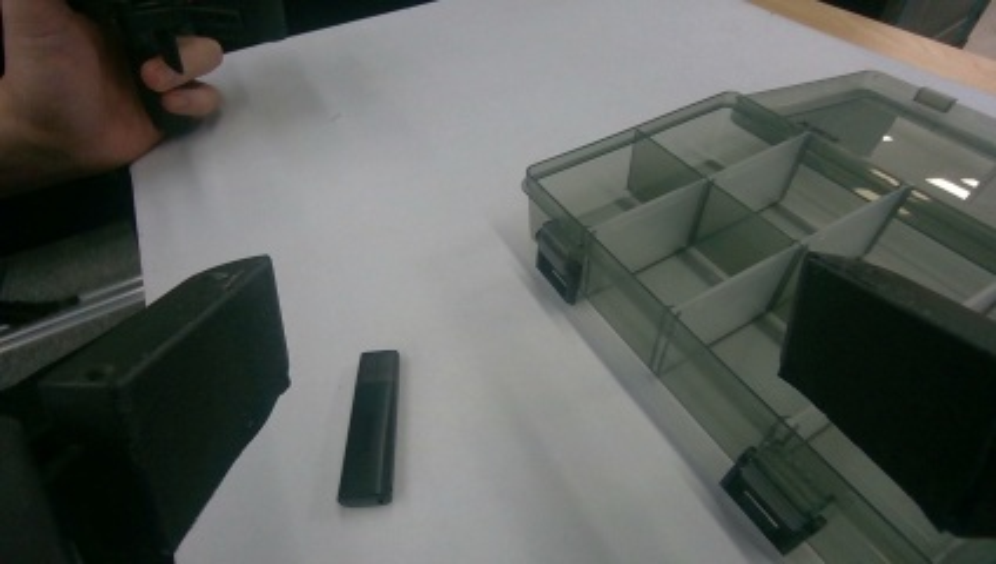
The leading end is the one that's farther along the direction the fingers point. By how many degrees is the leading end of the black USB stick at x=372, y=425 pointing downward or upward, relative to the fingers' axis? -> 30° up.
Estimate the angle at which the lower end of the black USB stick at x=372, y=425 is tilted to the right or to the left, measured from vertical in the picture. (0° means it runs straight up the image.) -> 6° left.
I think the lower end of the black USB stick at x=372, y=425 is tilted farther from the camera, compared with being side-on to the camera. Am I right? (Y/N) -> N
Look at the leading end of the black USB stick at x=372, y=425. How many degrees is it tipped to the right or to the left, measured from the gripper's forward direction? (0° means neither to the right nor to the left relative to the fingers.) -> 4° left.
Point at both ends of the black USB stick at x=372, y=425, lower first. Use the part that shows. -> x=363, y=506 and x=380, y=349
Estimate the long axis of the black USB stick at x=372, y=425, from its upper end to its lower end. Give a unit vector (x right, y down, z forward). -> x=0.07, y=0.74, z=-0.67
